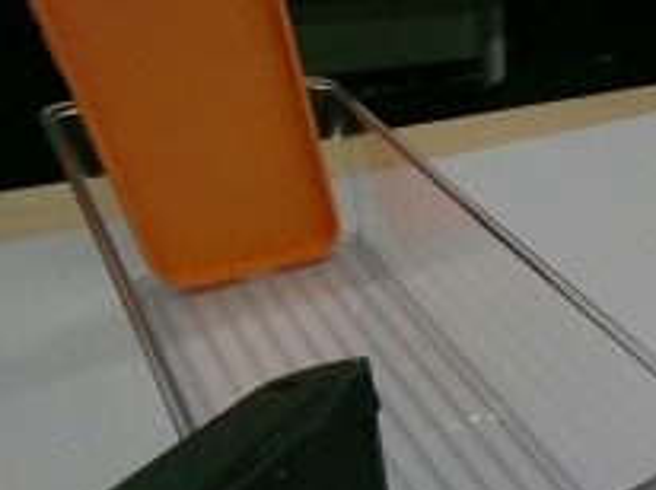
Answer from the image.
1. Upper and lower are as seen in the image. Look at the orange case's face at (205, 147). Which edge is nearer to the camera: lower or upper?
the upper edge
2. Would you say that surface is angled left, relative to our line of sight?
no
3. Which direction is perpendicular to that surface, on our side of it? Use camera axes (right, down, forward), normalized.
(0.27, 0.29, -0.92)
